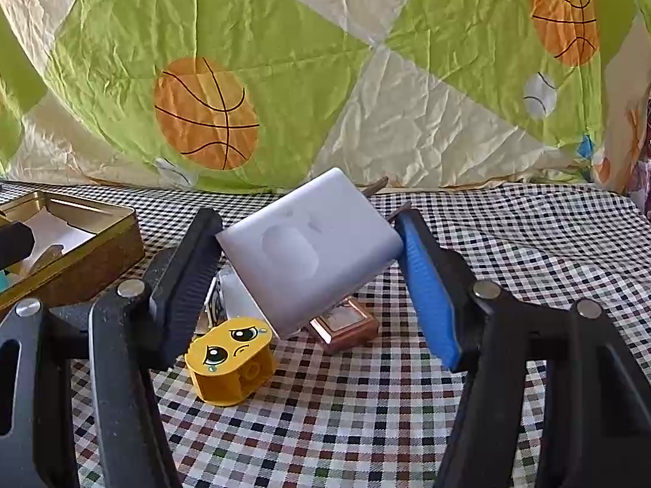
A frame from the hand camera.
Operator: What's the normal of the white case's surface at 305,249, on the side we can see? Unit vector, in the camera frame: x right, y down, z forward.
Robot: x=0.05, y=-0.37, z=-0.93
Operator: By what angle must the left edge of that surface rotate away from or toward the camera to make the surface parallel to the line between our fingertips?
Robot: 0°
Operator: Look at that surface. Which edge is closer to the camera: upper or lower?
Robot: Lower
